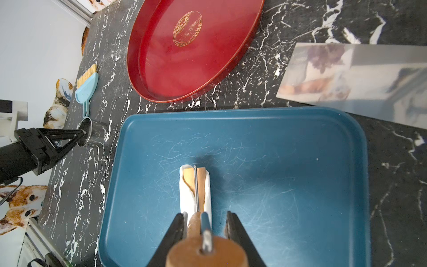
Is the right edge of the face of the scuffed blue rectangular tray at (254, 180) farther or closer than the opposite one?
Closer.
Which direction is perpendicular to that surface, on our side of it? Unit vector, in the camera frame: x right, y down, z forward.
x=-0.43, y=-0.20, z=-0.88
